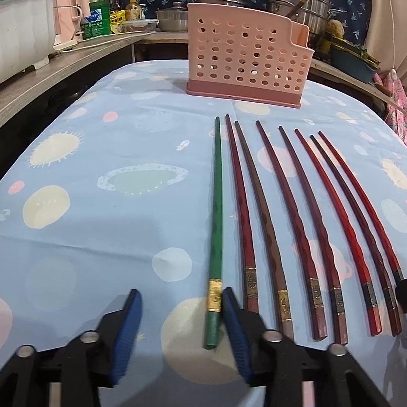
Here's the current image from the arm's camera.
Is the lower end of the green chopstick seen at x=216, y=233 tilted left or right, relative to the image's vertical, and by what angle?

left by 1°

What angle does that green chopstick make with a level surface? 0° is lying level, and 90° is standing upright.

0°

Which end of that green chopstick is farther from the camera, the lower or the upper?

the upper end

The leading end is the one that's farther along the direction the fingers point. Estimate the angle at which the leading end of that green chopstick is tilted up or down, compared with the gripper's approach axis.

up by 41°

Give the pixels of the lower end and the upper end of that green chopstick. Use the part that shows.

x=210, y=350 and x=216, y=117

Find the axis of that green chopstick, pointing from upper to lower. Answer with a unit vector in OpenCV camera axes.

[-0.05, 0.74, -0.67]

